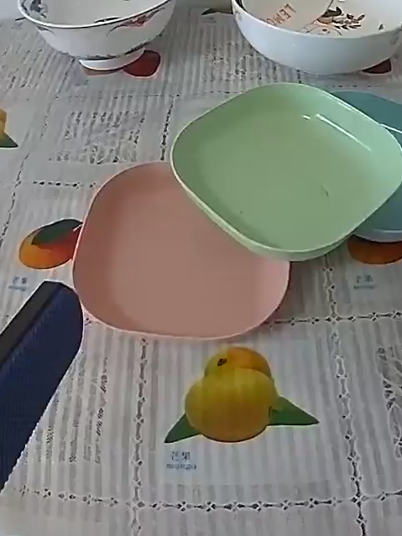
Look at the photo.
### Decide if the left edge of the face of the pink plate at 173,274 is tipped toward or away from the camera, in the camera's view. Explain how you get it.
Normal (right, down, forward): x=-0.13, y=-0.48, z=-0.87
Result: Away.

